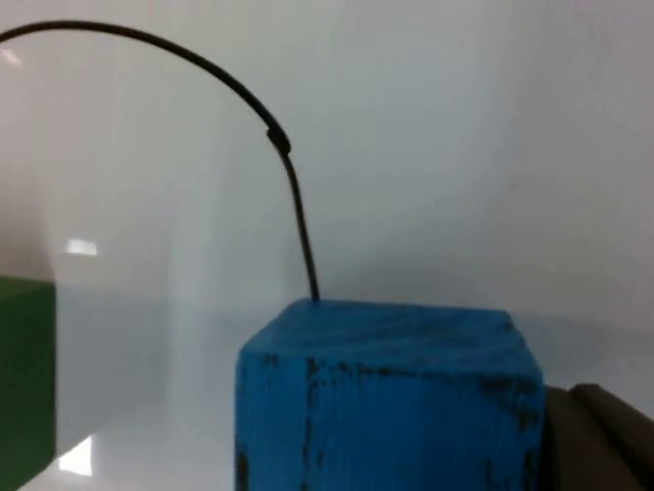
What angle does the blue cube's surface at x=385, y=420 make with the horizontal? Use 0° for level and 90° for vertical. 2°
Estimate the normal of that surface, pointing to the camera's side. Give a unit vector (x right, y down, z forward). [-0.19, 0.06, -0.98]
